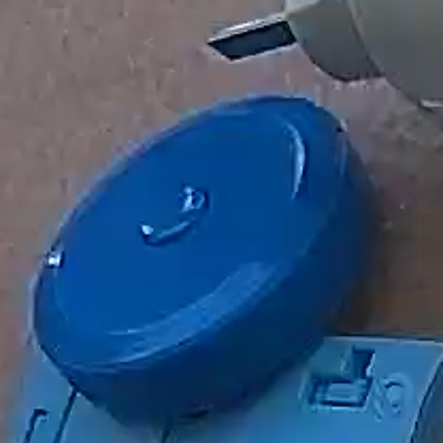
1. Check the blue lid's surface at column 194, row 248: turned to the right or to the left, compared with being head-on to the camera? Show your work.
Normal (right, down, forward): [-0.50, -0.62, -0.61]
Result: left
